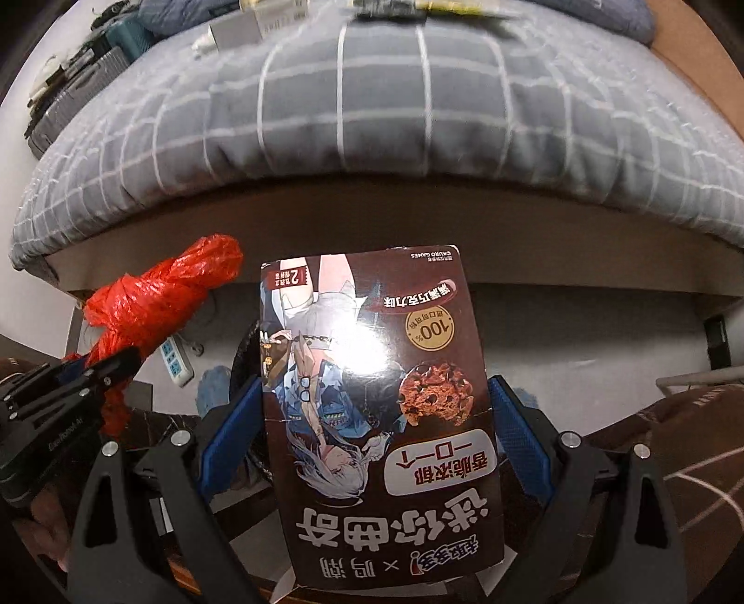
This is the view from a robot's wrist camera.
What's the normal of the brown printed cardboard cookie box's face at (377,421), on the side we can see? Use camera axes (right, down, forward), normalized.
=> [-0.03, -0.35, -0.94]
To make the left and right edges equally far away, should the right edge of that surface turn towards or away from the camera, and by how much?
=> Turn it away from the camera by 1°.
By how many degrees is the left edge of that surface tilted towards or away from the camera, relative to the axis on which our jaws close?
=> Away from the camera by 1°.
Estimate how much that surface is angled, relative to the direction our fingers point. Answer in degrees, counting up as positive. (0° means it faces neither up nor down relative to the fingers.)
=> 35
